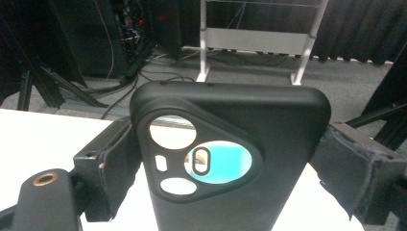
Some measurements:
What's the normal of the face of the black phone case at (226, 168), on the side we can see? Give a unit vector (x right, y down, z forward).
[0.01, 0.47, -0.88]
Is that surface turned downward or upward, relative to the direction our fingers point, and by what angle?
10° downward
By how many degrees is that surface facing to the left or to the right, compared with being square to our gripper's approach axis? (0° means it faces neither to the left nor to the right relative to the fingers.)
0°
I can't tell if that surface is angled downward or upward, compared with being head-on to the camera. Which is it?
Downward
